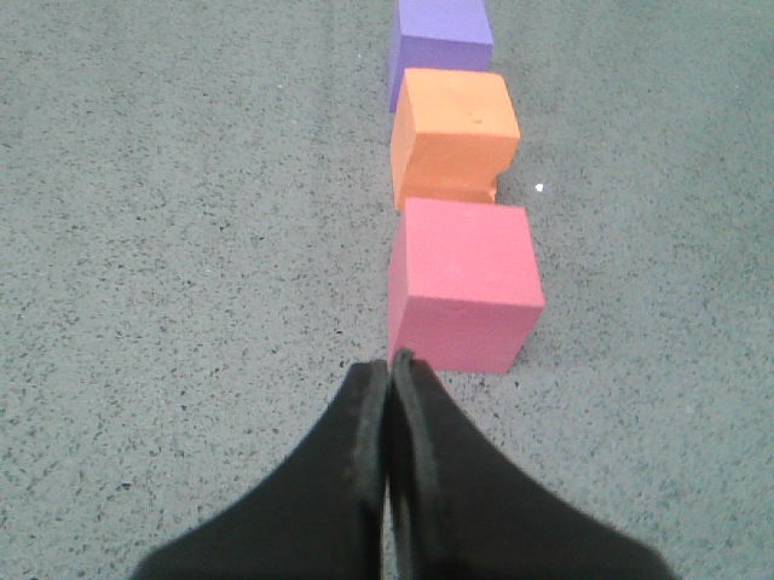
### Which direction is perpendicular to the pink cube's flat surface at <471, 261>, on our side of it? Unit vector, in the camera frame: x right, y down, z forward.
x=0.12, y=-0.60, z=-0.79

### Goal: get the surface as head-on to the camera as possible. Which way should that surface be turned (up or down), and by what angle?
turn it down by 41 degrees

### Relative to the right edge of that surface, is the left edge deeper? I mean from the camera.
no

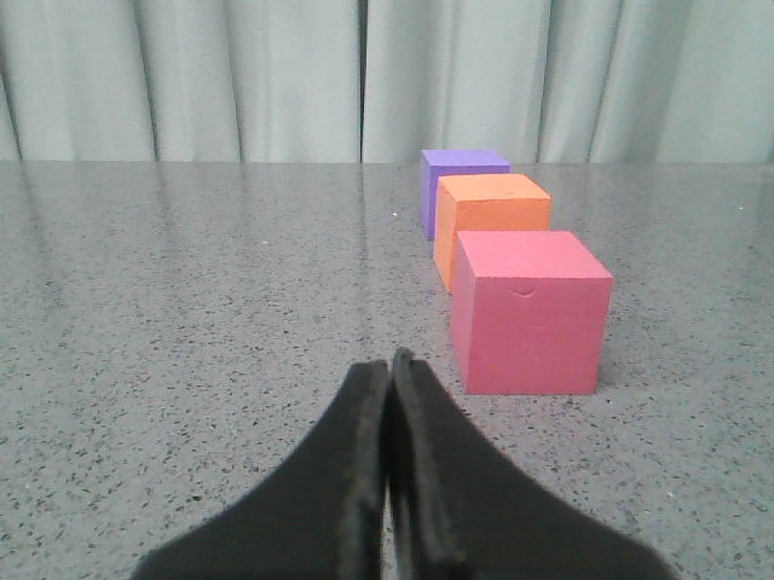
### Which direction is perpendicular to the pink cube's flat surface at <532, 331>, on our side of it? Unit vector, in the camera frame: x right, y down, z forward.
x=-0.01, y=0.43, z=-0.90

